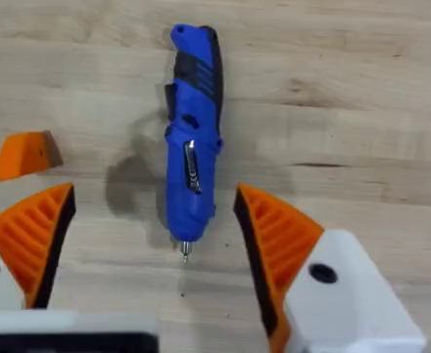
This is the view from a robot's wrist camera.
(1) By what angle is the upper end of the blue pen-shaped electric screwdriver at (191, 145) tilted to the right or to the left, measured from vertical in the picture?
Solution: to the right by 3°
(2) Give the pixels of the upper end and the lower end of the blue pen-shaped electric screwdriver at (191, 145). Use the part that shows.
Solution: (199, 24) and (184, 260)
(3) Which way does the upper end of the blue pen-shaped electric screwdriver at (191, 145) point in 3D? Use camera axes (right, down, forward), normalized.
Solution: [0.06, -1.00, -0.04]
